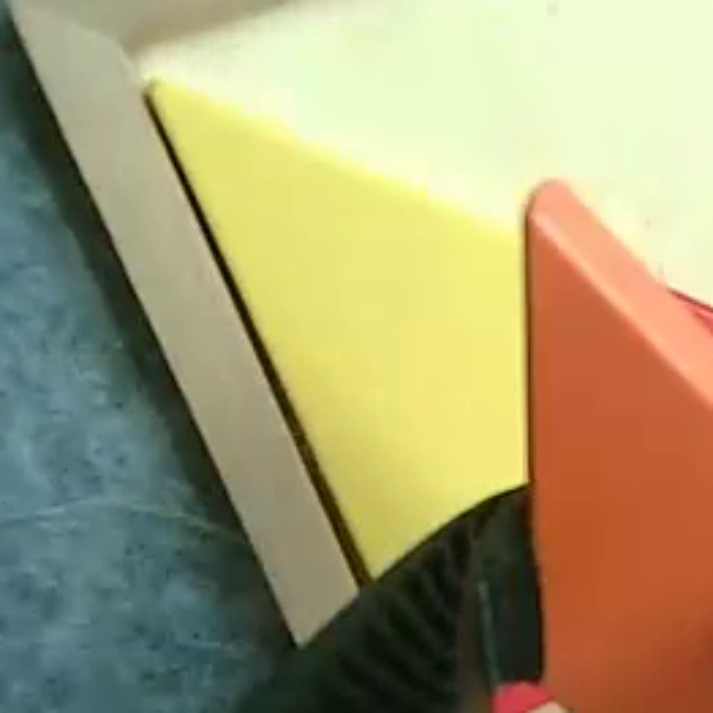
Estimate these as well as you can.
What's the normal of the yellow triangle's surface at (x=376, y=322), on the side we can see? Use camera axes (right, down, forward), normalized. x=-0.03, y=0.15, z=-0.99
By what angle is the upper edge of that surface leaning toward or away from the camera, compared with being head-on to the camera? 7 degrees toward.
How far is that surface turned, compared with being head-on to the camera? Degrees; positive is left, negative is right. 1
